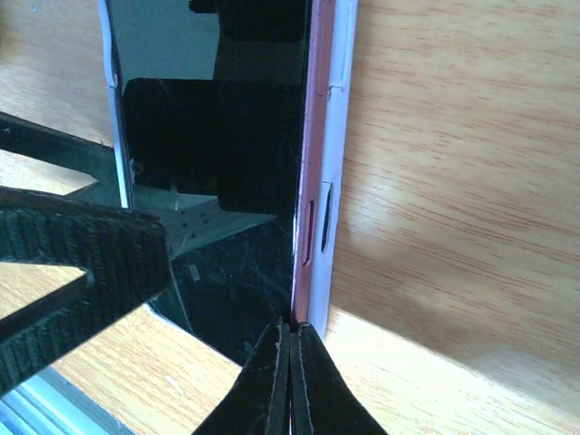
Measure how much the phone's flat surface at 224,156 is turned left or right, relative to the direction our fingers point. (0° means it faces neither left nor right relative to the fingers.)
Left by 30°.
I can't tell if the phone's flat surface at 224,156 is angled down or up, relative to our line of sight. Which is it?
Down.
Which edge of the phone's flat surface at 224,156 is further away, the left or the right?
Left.
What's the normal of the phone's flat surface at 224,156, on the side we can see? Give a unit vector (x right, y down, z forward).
[-0.49, 0.25, -0.84]
